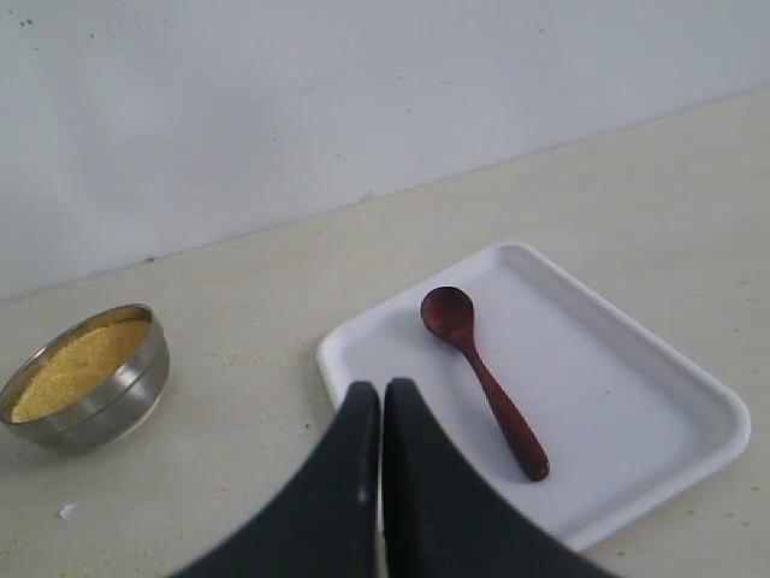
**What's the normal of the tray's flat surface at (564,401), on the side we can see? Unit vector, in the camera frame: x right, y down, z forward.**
(-0.35, -0.78, -0.52)

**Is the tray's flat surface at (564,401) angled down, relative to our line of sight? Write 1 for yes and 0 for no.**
0

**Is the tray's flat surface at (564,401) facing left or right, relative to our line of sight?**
left

